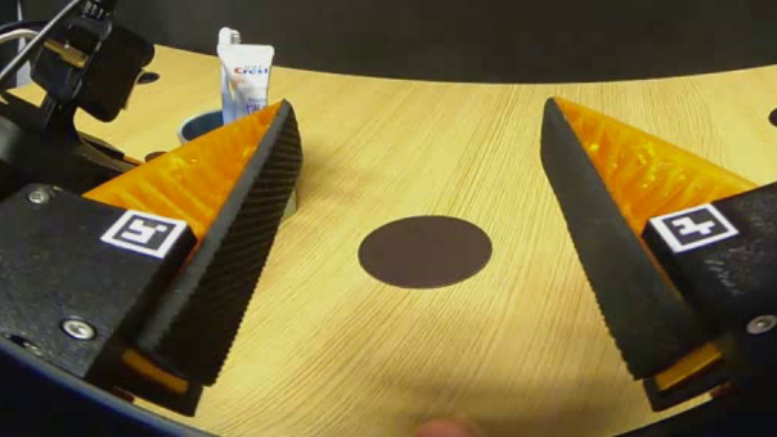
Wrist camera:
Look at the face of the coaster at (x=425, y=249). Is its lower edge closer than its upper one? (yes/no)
yes
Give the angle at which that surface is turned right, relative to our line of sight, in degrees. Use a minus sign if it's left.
-6
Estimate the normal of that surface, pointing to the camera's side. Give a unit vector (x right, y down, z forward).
(-0.11, -0.73, -0.67)
